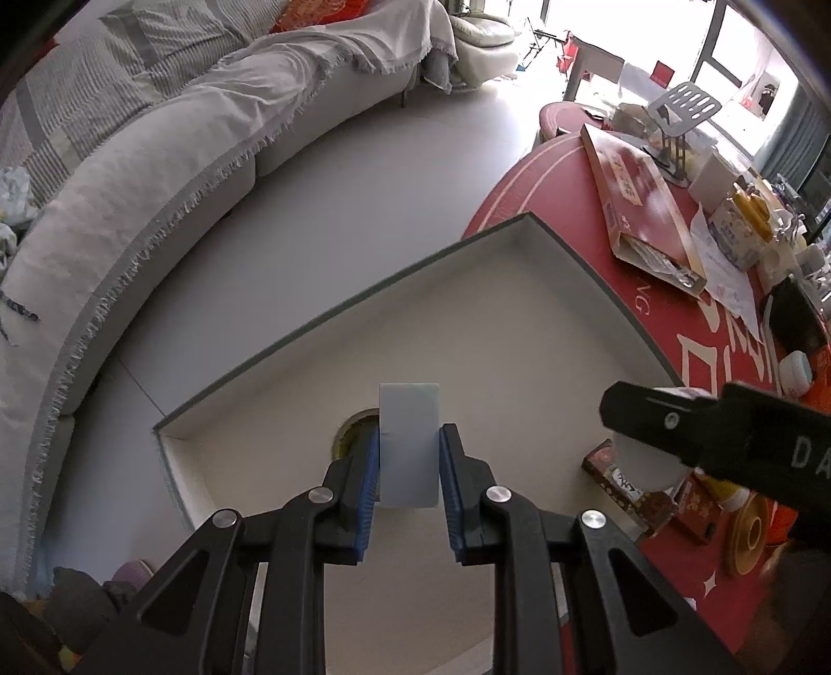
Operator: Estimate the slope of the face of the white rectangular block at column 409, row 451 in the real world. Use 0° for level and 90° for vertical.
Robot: 15°.
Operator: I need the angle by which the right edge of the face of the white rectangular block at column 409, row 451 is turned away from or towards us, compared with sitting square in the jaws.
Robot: Towards by 1°.
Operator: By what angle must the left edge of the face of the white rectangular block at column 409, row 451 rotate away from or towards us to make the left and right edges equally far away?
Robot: Turn it away from us by 1°.
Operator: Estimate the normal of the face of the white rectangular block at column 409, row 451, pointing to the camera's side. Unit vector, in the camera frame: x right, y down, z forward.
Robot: (0.03, -0.22, -0.98)
